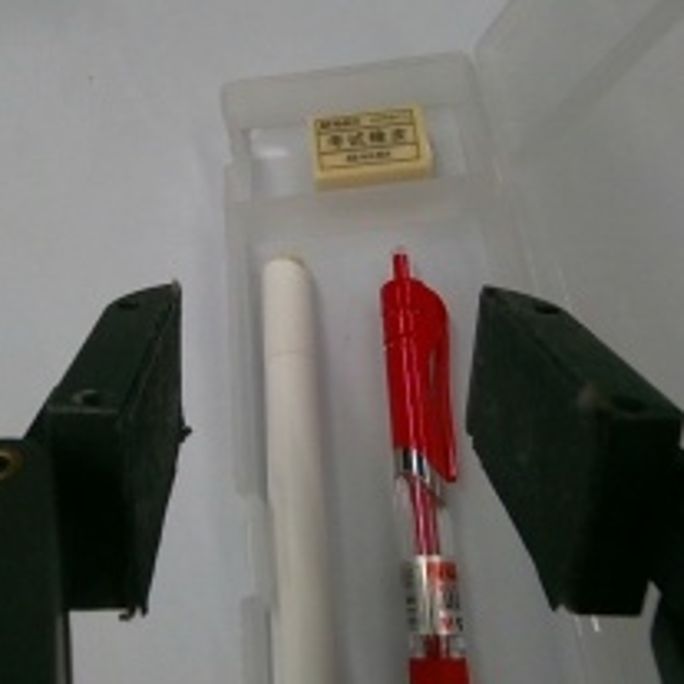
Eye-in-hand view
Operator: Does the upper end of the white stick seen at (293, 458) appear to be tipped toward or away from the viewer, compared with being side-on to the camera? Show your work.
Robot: Ends: upper (285, 259); lower (303, 682)
Axis, lower to upper (right, down, forward): (-0.07, -0.93, 0.36)
Result: Away.
